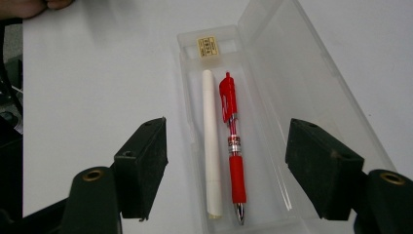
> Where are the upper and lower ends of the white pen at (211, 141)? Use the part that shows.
(206, 70) and (215, 218)
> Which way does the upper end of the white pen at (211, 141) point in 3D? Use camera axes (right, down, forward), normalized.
(-0.05, -0.89, 0.45)
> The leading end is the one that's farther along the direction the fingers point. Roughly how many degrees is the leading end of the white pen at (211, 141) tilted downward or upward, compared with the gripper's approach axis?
46° upward
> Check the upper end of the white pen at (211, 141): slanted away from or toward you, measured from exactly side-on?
away from me
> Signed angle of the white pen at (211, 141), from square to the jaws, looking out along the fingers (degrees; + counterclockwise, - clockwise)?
4
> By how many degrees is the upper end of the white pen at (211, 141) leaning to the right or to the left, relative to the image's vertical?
3° to the left
